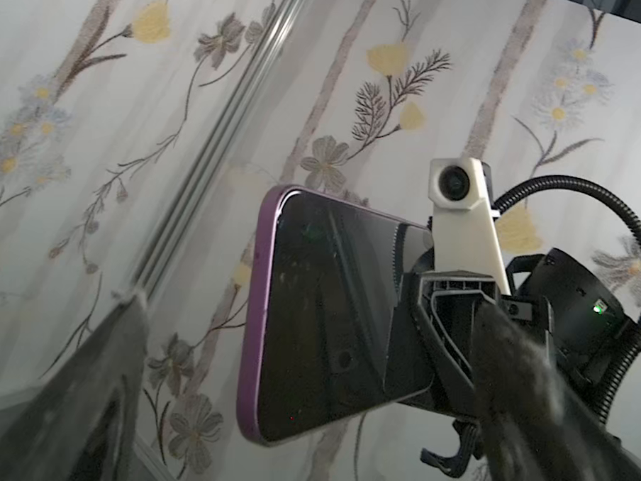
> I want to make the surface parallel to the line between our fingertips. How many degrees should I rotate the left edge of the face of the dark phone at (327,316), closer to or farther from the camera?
turn it farther from the camera by 55°
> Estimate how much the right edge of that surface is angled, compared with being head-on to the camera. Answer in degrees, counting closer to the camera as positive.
-58
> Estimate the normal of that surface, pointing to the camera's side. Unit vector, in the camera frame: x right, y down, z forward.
x=0.84, y=0.01, z=-0.54
